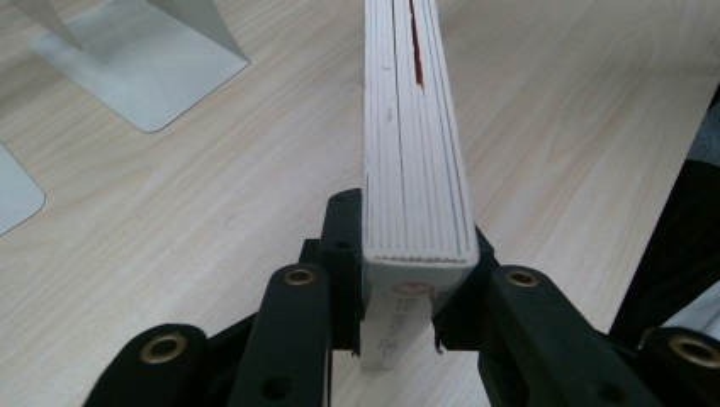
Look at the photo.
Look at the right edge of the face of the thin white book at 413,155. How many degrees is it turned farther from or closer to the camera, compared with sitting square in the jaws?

3 degrees farther

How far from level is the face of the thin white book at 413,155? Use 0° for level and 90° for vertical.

2 degrees

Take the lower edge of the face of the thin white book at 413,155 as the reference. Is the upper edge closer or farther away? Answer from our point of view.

Farther away

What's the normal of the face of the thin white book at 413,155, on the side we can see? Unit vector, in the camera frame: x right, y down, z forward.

[0.05, -0.53, -0.85]

